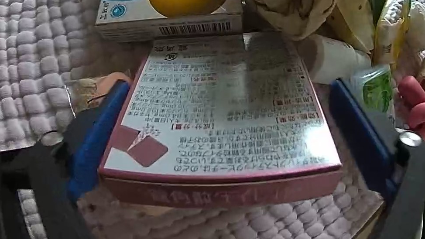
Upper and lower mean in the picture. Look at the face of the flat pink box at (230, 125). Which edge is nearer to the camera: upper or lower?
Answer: lower
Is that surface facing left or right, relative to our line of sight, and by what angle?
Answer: 3 degrees left
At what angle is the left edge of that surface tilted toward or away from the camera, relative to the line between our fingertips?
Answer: 3 degrees away
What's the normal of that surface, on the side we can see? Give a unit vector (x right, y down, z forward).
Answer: [-0.08, -0.68, -0.73]
